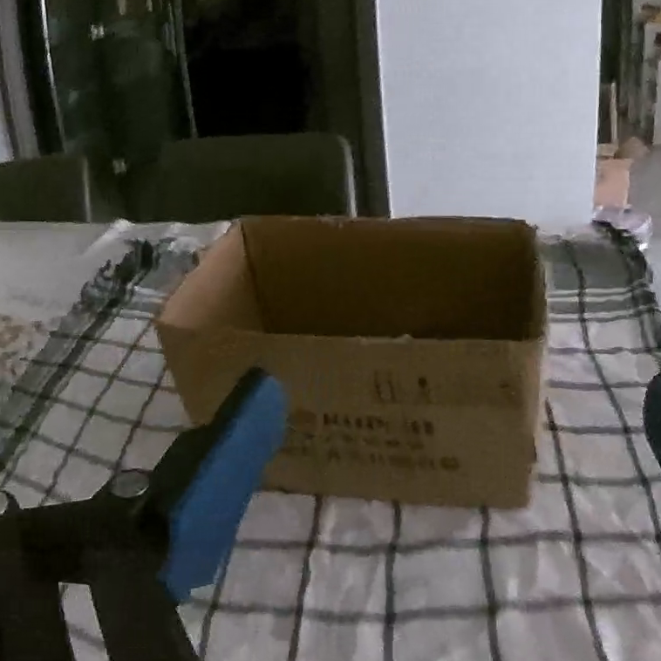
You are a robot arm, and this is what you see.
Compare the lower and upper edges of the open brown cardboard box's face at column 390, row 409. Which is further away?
the lower edge
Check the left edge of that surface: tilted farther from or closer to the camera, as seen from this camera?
farther from the camera
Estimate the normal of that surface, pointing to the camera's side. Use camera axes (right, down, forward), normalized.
[-0.27, 0.61, -0.74]
